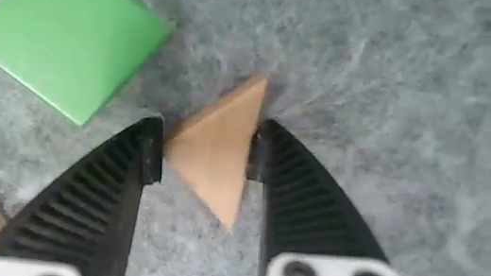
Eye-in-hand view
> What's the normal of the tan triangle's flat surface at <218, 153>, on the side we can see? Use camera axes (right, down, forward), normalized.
(0.07, 0.43, -0.90)
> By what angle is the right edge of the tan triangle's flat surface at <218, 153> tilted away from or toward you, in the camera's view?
1 deg away from me.
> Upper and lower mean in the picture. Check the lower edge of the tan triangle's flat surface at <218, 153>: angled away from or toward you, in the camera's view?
Away from me.
